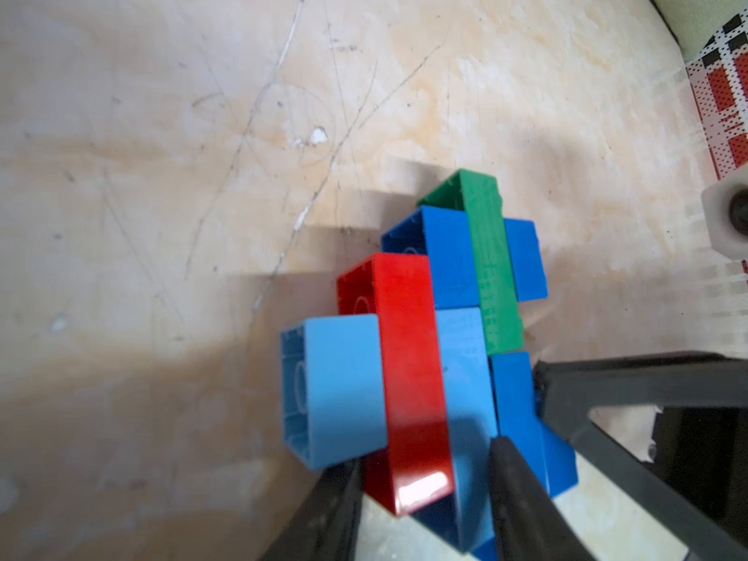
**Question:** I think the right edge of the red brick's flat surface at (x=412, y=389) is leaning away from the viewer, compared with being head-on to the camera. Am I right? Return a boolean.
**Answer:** true

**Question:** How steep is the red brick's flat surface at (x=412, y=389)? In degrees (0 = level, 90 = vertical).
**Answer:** 3°

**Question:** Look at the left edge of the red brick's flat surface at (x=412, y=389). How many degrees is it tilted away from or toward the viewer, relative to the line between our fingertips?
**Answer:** 31° toward the viewer

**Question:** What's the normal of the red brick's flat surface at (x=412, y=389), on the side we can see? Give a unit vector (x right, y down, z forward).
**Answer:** [0.38, -0.20, -0.90]

